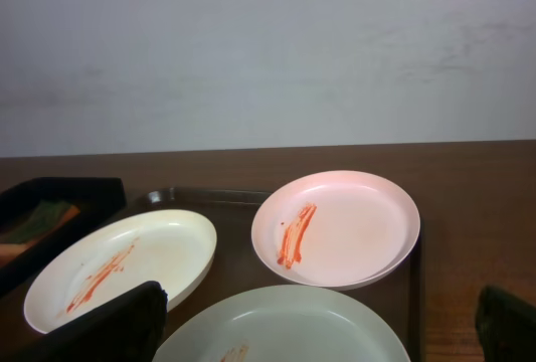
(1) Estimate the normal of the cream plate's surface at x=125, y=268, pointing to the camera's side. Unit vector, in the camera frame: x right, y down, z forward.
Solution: x=-0.17, y=-0.86, z=-0.47
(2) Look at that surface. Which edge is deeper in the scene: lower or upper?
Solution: the upper edge
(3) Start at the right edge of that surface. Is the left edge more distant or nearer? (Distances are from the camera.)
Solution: more distant
